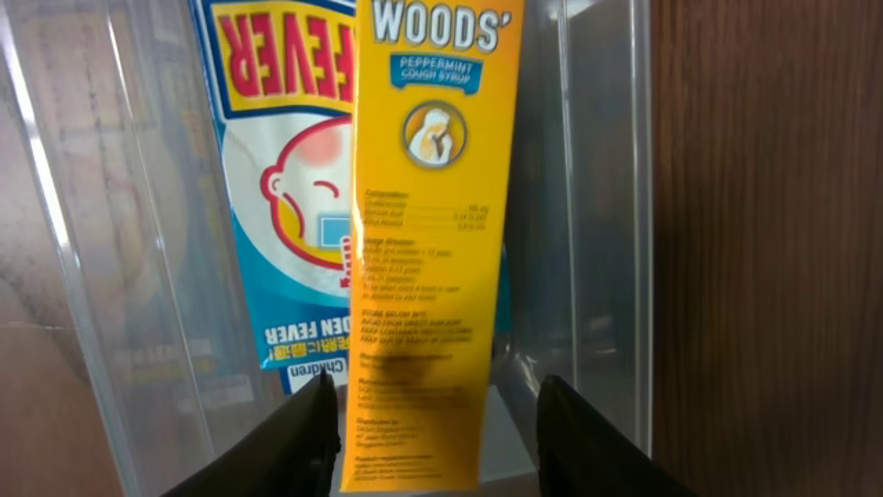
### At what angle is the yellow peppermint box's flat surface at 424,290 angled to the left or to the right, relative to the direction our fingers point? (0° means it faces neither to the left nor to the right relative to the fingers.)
Right by 10°

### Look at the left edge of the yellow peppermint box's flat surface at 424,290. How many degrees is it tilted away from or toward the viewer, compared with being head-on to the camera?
Toward by 8°

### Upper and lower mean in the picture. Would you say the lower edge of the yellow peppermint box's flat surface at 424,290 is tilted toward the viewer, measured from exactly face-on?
No

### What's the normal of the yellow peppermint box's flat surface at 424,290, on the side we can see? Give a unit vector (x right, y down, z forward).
(0.17, 0.18, -0.97)

